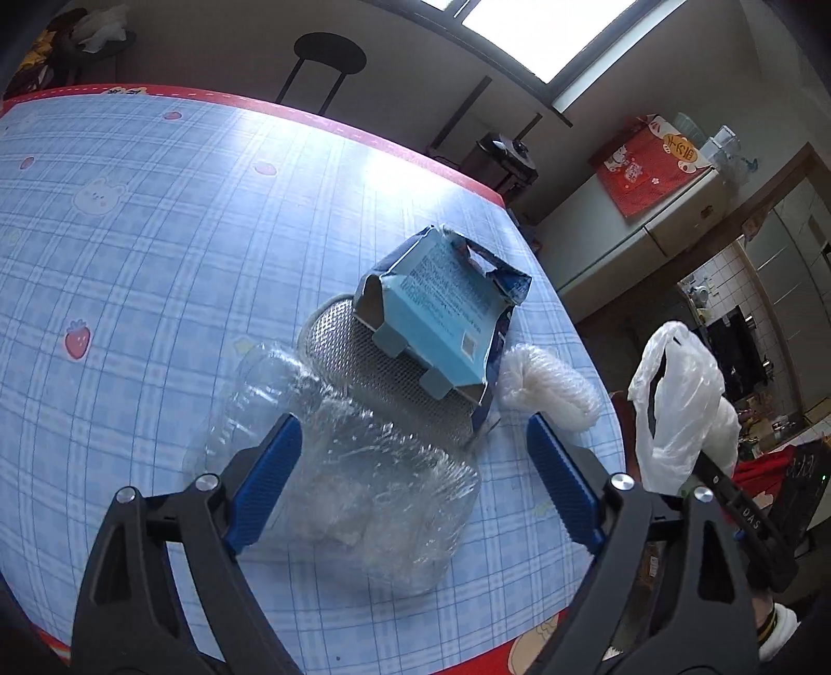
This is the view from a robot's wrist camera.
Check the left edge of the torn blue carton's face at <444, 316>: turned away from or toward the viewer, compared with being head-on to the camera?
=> Toward.
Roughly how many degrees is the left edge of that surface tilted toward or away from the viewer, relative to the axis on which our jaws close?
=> Toward by 42°.
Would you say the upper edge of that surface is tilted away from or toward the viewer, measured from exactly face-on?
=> Away.
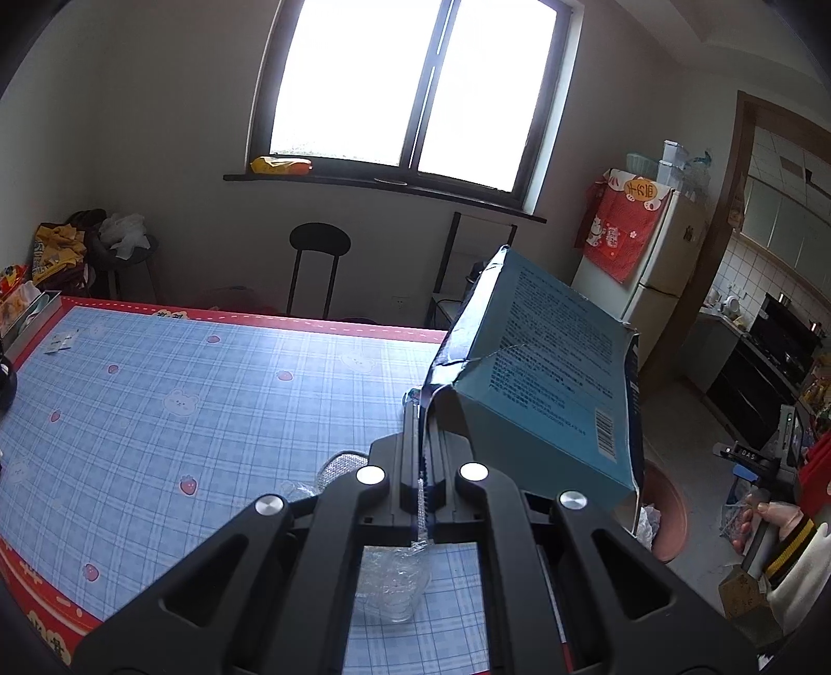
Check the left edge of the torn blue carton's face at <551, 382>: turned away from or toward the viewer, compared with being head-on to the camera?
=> Toward.
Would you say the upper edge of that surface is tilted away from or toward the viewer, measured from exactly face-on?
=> Away.
